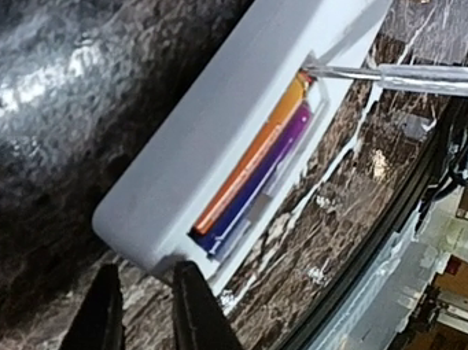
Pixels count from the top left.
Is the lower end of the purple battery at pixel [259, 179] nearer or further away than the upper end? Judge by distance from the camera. Nearer.
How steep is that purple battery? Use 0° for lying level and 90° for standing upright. 2 degrees.
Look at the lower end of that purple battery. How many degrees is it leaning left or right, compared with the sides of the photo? Left by 35 degrees.
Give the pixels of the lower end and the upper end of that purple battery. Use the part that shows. [205, 252] and [309, 105]
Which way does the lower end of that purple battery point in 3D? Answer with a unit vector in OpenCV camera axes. (-0.57, 0.79, -0.24)
